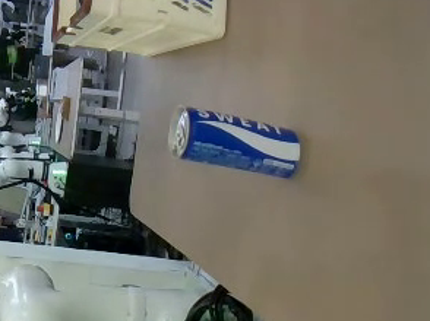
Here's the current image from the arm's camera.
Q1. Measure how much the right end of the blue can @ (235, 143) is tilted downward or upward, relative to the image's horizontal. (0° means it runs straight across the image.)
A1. downward by 14°

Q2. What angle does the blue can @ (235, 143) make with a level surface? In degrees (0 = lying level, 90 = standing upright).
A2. 85°

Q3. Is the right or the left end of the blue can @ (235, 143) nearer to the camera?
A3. the left end

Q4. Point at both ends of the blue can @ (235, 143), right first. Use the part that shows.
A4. (299, 161) and (170, 128)

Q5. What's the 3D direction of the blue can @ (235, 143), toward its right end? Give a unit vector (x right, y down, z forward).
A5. [0.91, 0.20, 0.36]

